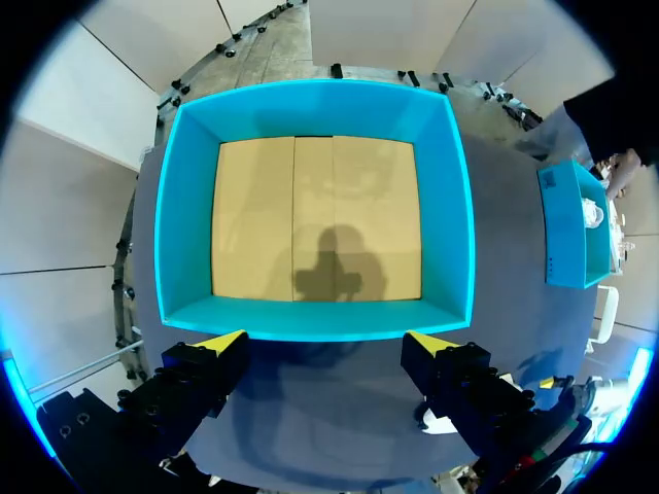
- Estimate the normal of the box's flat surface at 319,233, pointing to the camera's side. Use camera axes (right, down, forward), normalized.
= (0.02, -0.02, -1.00)
